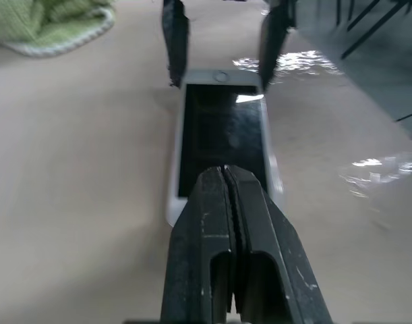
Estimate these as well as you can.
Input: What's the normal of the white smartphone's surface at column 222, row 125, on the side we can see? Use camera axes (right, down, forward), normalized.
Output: x=0.05, y=-0.58, z=-0.81
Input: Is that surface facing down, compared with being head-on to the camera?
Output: No.
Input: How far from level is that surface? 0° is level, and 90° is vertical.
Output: 4°.
